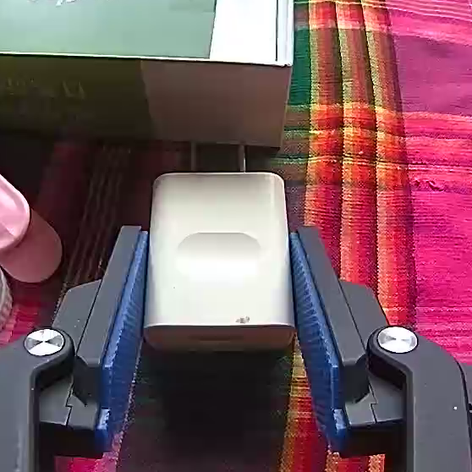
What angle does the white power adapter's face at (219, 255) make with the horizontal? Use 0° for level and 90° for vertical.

4 degrees

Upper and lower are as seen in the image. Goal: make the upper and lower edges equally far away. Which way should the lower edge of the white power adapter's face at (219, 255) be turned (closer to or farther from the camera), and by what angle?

turn it farther from the camera by 27 degrees

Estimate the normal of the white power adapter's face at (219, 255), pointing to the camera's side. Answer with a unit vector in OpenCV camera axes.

(0.02, -0.49, -0.87)

